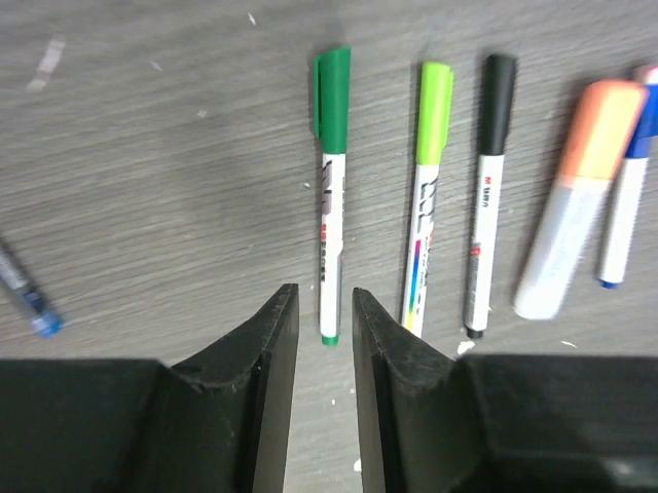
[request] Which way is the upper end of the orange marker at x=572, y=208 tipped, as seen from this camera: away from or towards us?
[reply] towards
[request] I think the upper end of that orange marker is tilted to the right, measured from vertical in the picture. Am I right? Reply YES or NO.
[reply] YES
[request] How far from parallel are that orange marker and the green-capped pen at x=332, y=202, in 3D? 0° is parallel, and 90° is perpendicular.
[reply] 6 deg
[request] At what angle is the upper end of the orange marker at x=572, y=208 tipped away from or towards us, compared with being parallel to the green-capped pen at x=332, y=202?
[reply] 1 deg away
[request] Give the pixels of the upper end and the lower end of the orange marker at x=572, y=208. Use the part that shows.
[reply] x=619, y=80 and x=531, y=320
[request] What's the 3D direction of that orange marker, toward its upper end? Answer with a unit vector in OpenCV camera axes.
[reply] (0.10, -0.91, -0.41)
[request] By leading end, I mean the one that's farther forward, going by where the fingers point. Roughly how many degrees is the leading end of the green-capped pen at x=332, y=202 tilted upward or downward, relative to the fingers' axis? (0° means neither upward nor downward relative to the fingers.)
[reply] 62 deg up
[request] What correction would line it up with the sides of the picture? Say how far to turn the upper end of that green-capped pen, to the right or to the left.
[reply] 0 deg
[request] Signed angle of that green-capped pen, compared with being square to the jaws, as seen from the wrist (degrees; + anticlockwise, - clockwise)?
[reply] 1
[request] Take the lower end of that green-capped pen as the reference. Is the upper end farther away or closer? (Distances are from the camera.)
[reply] closer
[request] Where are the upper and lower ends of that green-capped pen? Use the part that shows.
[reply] x=333, y=47 and x=331, y=345
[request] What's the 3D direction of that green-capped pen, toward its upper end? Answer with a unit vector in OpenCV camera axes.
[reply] (0.00, -0.93, -0.37)
